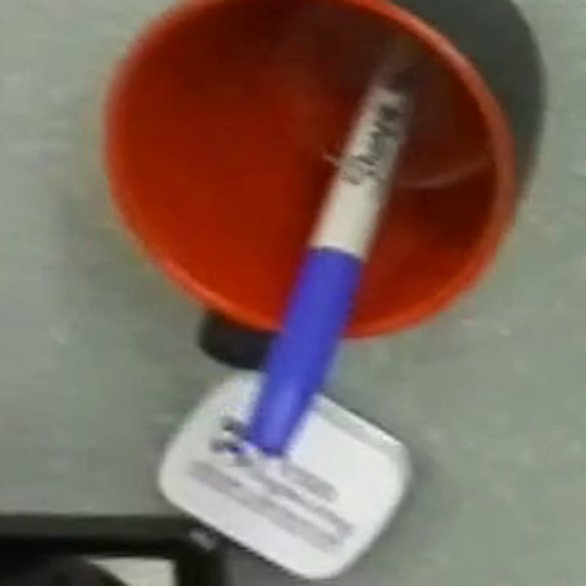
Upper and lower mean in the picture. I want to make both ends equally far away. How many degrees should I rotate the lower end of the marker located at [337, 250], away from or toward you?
Turn it 23° away from me.
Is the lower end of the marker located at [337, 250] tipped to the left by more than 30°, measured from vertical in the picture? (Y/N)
N
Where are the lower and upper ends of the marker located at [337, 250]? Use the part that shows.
[267, 455] and [404, 52]
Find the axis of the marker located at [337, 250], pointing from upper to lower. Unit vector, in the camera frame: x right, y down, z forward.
(-0.27, 0.89, -0.37)
